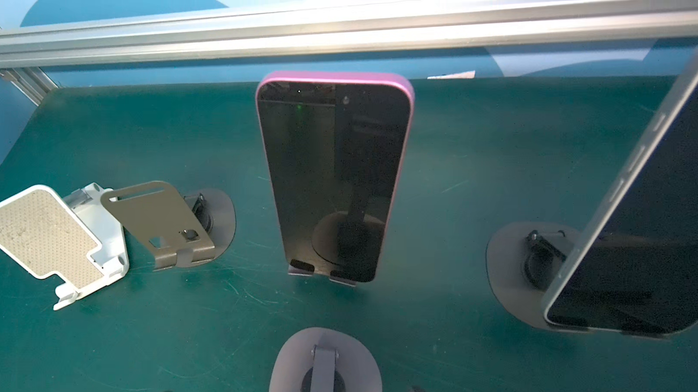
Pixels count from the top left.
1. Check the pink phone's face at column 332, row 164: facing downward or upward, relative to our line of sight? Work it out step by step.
Normal (right, down, forward): x=-0.14, y=0.69, z=-0.71
Result: down
